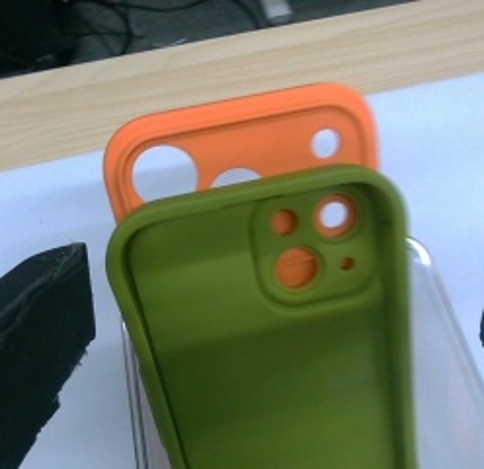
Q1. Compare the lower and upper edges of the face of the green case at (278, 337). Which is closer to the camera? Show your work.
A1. Normal (right, down, forward): x=0.09, y=0.26, z=-0.96
Result: The upper edge.

